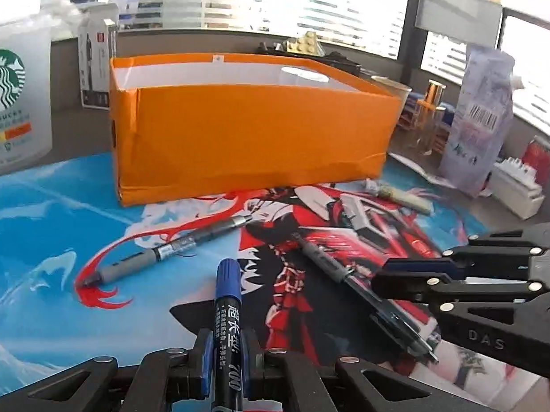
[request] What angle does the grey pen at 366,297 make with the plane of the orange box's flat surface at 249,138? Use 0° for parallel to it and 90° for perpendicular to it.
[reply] 78 degrees
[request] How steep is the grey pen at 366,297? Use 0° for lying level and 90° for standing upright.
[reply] 1 degree
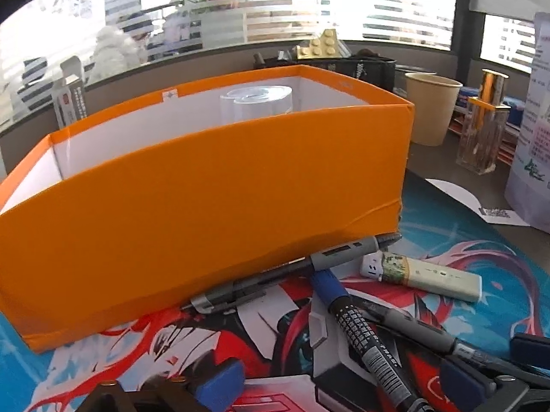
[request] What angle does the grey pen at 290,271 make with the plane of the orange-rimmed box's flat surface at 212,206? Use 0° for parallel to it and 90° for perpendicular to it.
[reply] 5 degrees
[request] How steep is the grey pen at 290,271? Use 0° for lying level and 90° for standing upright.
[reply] 9 degrees
